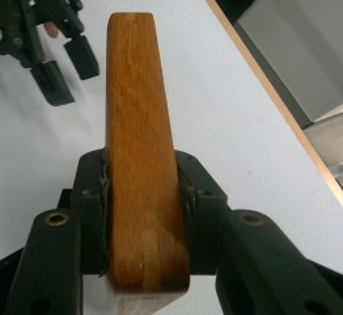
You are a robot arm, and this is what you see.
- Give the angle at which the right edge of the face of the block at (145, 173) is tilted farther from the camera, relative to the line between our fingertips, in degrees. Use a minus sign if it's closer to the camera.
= 2
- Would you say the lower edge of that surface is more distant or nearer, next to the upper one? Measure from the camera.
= Nearer.
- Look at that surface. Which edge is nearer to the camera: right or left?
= The left edge.
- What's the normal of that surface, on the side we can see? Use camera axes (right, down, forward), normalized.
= [0.22, -0.50, -0.84]
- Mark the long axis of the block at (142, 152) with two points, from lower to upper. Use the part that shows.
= (155, 292) and (128, 11)
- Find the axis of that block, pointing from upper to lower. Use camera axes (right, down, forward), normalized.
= [0.13, 0.87, -0.48]
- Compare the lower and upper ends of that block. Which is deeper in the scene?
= The upper end.
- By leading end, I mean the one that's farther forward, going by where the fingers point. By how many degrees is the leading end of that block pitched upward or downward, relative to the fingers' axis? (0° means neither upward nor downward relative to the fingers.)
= 42 degrees upward.
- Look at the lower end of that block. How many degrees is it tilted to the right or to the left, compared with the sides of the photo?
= 6 degrees to the right.
